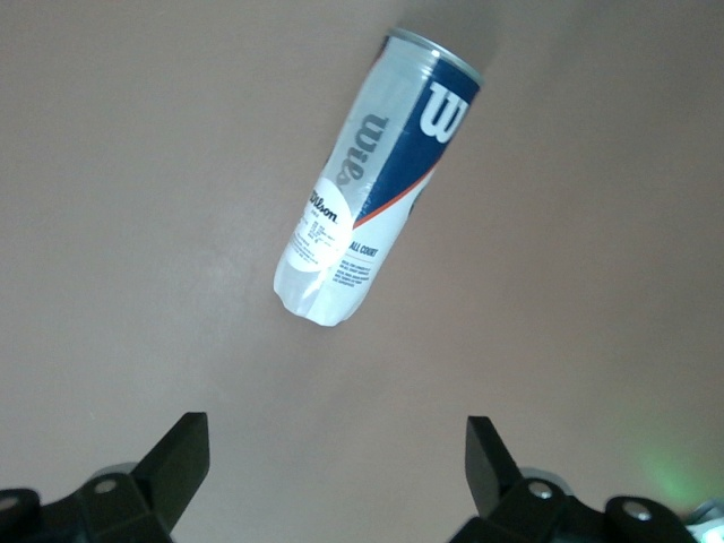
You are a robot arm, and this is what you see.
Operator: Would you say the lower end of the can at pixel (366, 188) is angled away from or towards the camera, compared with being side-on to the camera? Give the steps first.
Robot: Ends: lower (299, 316); upper (442, 47)
Axis, upper to lower (right, down, forward): x=-0.47, y=0.83, z=0.30
Result: away from the camera
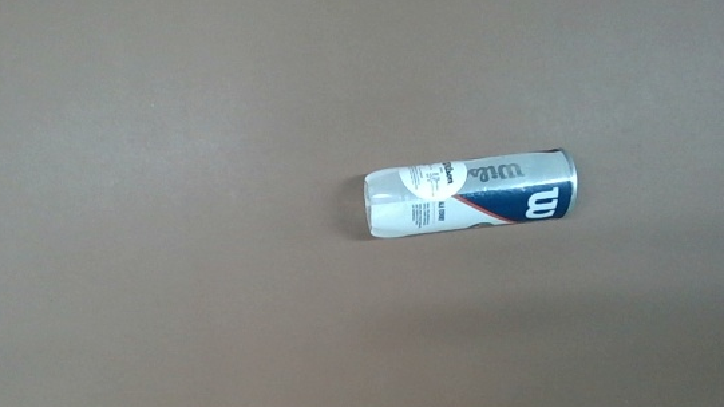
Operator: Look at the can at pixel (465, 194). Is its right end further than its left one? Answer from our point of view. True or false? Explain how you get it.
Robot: Ends: right (577, 180); left (365, 207)
Axis, left to right (right, down, forward): x=0.99, y=-0.12, z=0.08
Result: true
